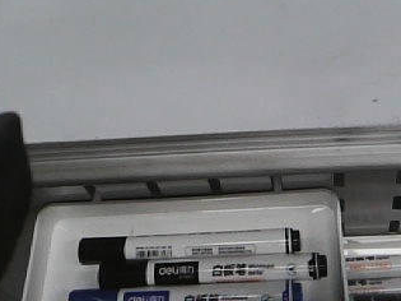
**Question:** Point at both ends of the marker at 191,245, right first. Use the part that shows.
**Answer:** 300,240 and 78,251

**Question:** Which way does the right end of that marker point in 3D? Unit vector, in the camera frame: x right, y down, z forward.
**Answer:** x=0.98, y=-0.04, z=-0.18

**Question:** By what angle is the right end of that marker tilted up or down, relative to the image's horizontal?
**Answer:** up by 3°

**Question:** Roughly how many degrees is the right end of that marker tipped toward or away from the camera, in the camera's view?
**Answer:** toward by 12°

